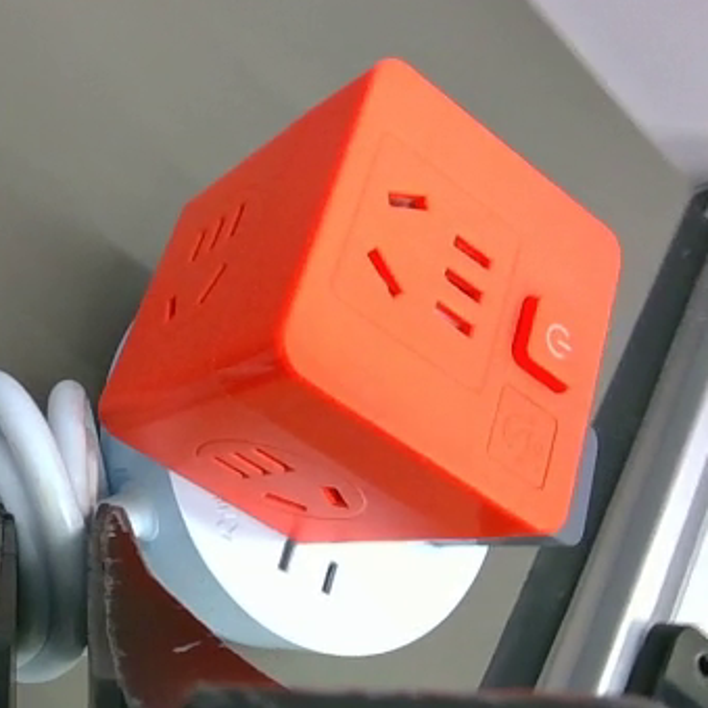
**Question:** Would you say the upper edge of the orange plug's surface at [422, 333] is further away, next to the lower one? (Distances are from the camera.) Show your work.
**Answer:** Normal (right, down, forward): (0.64, -0.19, -0.75)
Result: Yes.

